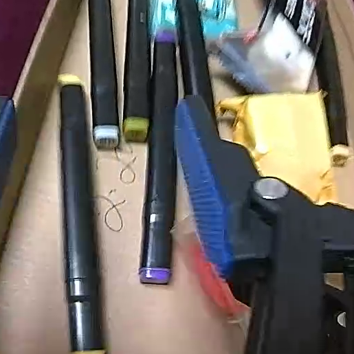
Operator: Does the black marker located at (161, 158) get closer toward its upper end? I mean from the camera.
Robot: No
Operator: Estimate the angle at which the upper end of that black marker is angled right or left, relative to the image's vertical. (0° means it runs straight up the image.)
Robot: 3° right
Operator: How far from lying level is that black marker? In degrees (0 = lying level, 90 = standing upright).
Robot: 2°
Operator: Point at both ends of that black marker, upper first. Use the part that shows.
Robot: (165, 30) and (153, 283)
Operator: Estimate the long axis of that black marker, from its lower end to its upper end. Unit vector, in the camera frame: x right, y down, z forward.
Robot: [0.01, -0.91, 0.41]
